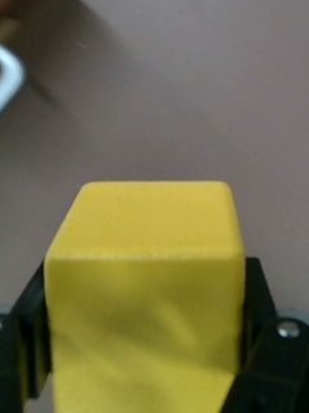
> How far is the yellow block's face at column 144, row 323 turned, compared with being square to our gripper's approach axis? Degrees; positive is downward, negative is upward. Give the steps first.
Normal (right, down, forward): [-0.05, 0.36, -0.93]
Fingers: [0.06, -0.32, 0.95]
Result: 2
